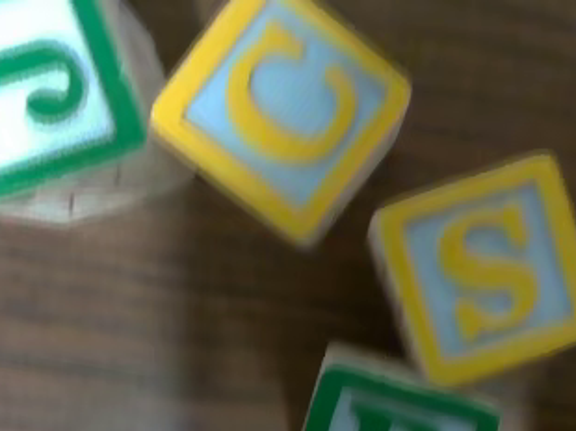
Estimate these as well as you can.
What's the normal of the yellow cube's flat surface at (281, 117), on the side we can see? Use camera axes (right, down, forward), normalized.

[-0.08, -0.10, -0.99]

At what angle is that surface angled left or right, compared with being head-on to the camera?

left by 5°

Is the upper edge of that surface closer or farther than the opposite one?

farther

